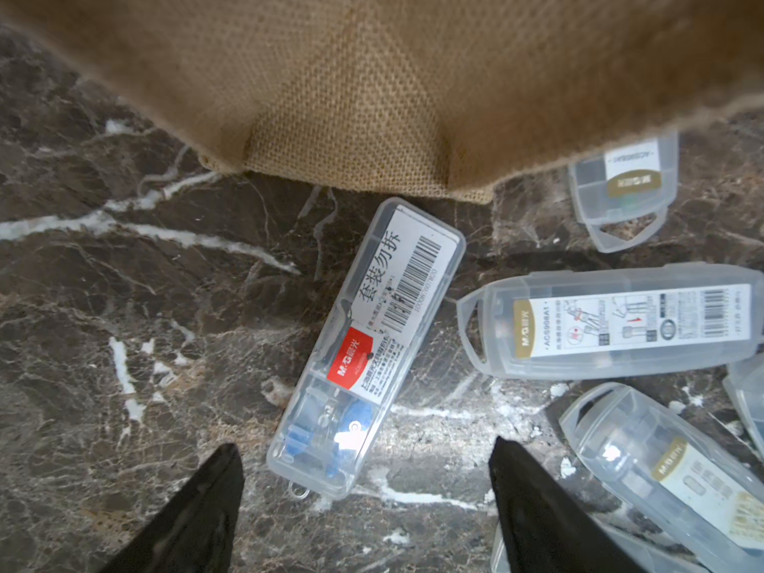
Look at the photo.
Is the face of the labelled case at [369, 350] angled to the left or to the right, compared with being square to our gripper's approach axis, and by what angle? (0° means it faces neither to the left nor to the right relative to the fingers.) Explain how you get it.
Normal (right, down, forward): x=0.10, y=0.14, z=-0.99
Fingers: x=-0.04, y=-0.49, z=0.87
Result: 3° to the right
